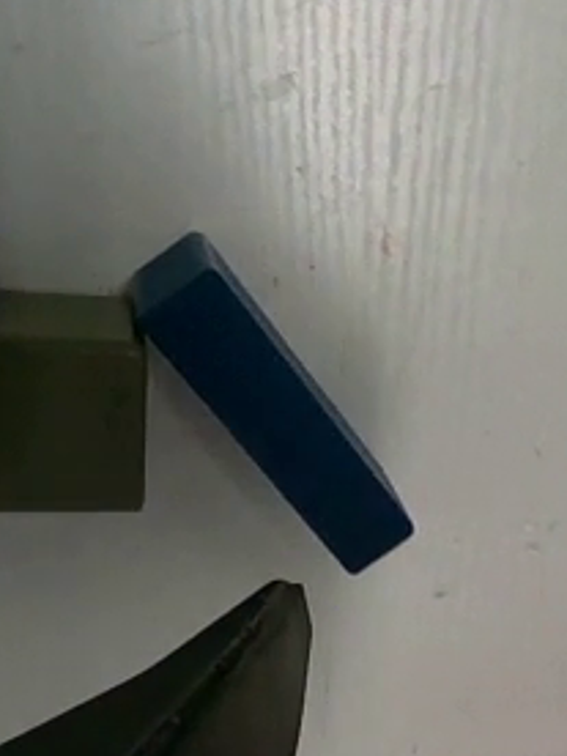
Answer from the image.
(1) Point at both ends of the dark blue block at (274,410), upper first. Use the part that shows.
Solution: (155,257) and (387,555)
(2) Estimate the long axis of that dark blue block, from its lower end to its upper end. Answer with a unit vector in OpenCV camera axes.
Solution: x=-0.57, y=-0.76, z=-0.32
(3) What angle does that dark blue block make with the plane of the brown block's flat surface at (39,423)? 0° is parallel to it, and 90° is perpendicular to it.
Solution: 1°.
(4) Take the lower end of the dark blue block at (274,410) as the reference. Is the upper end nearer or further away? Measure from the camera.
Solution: Nearer.
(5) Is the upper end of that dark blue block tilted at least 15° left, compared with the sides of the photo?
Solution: Yes.
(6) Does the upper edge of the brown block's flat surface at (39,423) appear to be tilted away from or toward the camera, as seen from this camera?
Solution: Toward the camera.
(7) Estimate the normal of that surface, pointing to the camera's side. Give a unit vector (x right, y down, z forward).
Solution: x=0.14, y=0.27, z=-0.95
